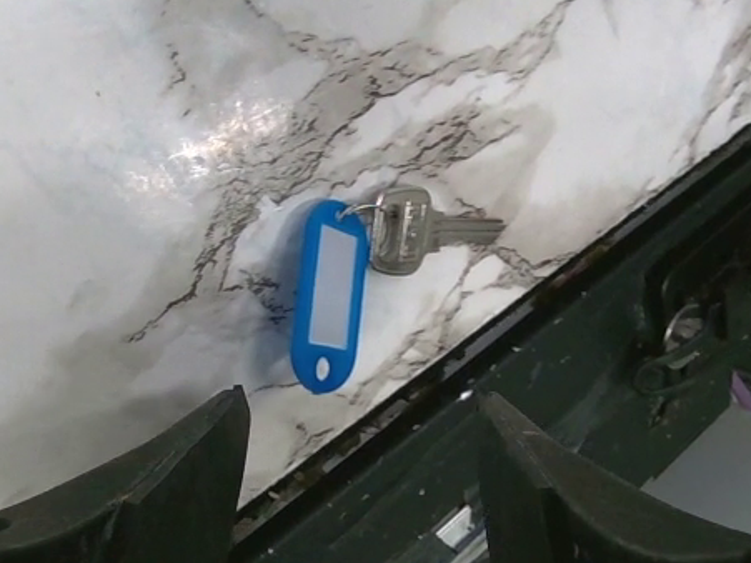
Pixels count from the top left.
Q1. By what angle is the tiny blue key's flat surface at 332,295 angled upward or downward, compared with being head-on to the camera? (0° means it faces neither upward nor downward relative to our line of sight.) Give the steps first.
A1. Normal (right, down, forward): (0.72, -0.08, -0.69)
Result: upward by 5 degrees

